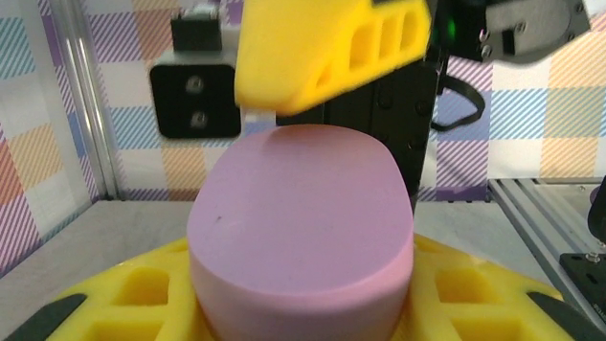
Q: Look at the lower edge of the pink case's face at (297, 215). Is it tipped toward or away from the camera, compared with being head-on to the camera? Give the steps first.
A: Normal (right, down, forward): (-0.02, -0.82, -0.57)
Result: toward the camera
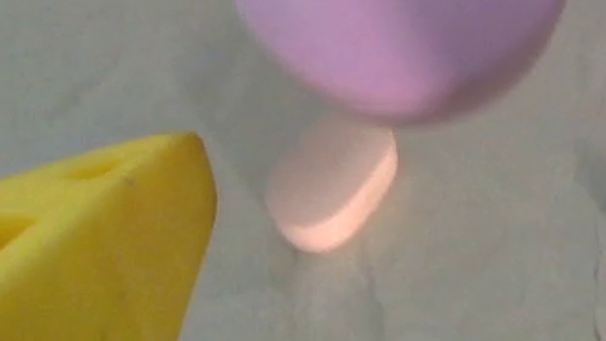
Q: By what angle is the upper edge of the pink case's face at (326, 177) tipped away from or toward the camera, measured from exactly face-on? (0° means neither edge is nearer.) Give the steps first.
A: Normal (right, down, forward): (-0.27, -0.56, -0.78)
Result: 35° away from the camera
